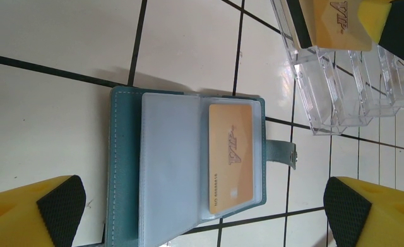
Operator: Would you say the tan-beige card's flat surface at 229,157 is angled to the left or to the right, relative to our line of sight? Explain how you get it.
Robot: Normal (right, down, forward): (0.66, 0.03, -0.75)
Result: To the right
